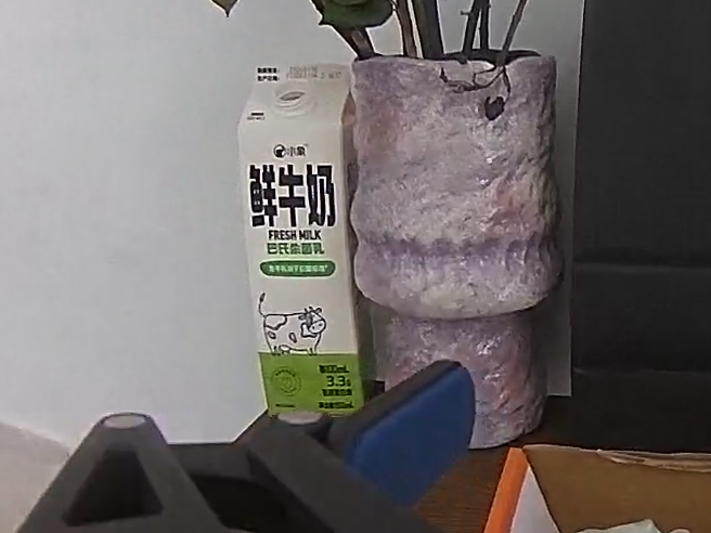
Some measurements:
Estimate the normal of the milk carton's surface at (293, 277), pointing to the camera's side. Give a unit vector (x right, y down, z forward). (-0.17, 0.27, -0.95)
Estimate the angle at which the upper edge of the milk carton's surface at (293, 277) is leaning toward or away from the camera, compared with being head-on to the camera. 17 deg toward
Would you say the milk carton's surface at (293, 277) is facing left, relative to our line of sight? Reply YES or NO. YES
